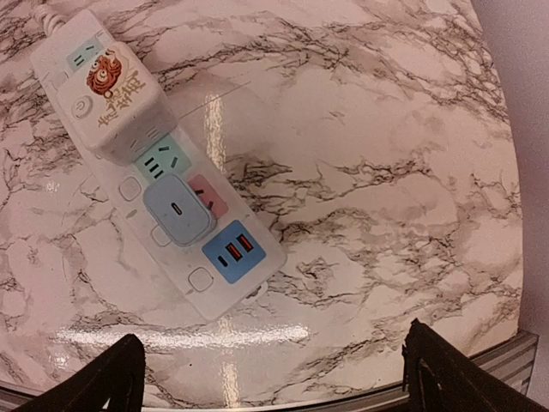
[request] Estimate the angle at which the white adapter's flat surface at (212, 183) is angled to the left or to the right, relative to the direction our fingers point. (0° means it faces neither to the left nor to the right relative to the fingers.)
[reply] Right by 7 deg.
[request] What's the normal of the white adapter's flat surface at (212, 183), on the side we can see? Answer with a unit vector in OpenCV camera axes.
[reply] x=0.13, y=-0.06, z=-0.99
